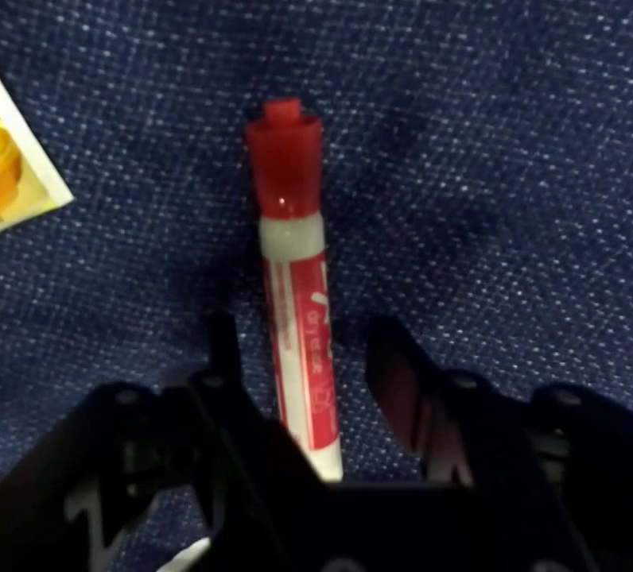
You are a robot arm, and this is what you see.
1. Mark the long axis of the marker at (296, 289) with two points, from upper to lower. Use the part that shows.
(277, 99) and (316, 481)
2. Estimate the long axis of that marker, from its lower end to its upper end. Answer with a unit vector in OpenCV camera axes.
[-0.08, -0.92, -0.37]
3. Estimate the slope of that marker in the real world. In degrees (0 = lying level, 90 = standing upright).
6°
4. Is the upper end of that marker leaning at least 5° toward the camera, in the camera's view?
yes
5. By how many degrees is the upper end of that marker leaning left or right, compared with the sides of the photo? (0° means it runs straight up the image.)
6° left
